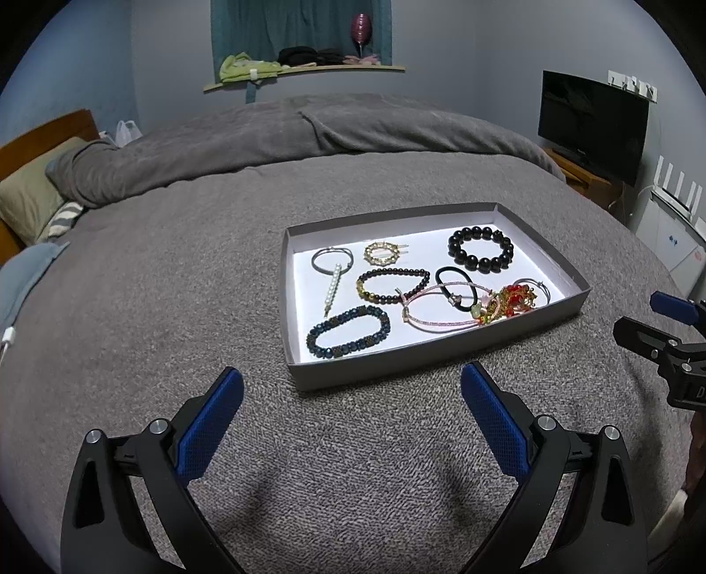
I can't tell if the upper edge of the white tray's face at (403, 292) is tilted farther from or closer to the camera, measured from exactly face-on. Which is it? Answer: Farther.
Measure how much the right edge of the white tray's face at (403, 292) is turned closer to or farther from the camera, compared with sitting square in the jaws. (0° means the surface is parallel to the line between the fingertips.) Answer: Closer by 4°.
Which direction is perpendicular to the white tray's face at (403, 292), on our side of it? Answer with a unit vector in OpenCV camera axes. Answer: (-0.06, -0.75, -0.66)
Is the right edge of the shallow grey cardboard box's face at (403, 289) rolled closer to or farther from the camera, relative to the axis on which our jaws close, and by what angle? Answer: Closer by 4°.
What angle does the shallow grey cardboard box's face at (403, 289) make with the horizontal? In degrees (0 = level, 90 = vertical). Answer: 0°.
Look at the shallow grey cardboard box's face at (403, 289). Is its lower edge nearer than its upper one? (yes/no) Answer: Yes.
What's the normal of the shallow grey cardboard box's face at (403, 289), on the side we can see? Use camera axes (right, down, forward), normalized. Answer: (-0.06, -0.74, -0.67)
